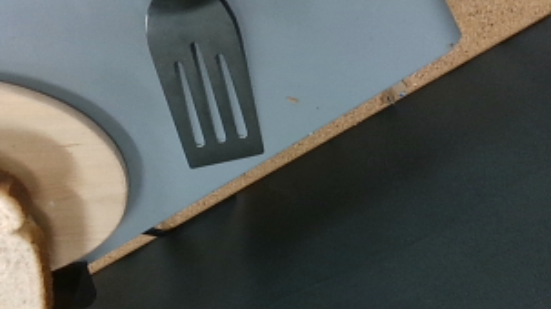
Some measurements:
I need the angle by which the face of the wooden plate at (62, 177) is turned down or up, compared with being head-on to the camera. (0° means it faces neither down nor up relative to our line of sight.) Down by 34°
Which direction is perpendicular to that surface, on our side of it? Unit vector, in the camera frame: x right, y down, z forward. x=0.08, y=0.52, z=-0.85
